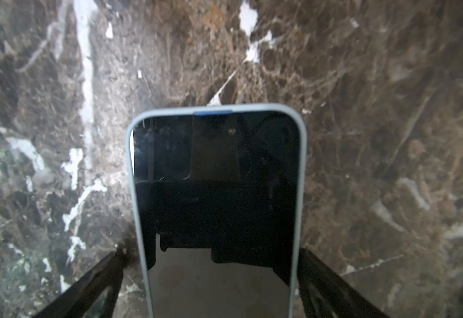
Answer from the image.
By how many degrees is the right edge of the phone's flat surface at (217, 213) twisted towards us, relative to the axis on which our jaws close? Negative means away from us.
1
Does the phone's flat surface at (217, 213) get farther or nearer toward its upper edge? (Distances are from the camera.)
nearer
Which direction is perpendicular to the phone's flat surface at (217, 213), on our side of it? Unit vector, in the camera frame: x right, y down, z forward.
x=0.11, y=0.24, z=-0.97
